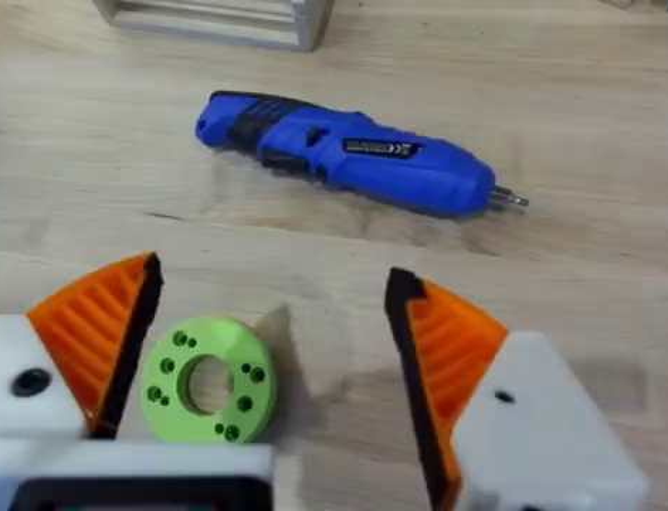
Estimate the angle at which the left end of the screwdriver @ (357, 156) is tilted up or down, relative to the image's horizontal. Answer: 17° up
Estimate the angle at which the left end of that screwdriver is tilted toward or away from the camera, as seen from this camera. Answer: 13° away
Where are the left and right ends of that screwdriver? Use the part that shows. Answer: (200, 109) and (527, 206)
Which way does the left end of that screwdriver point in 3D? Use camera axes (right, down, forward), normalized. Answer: [-0.92, -0.34, 0.18]
